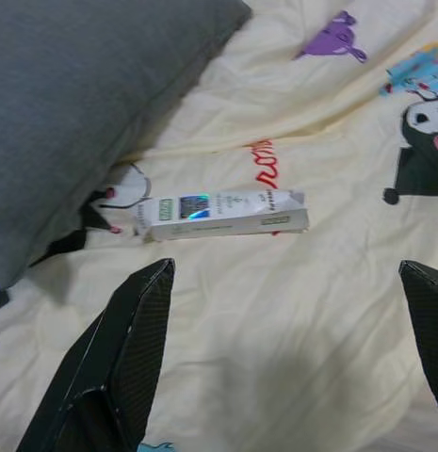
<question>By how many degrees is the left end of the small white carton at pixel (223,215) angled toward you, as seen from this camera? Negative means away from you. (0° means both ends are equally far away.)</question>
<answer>1</answer>
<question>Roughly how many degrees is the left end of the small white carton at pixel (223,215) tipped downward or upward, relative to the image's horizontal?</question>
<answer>downward by 4°</answer>
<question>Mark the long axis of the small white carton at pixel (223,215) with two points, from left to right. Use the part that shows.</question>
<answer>(135,221) and (308,208)</answer>
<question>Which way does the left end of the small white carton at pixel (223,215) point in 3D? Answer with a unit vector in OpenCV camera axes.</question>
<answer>[-1.00, 0.08, 0.00]</answer>
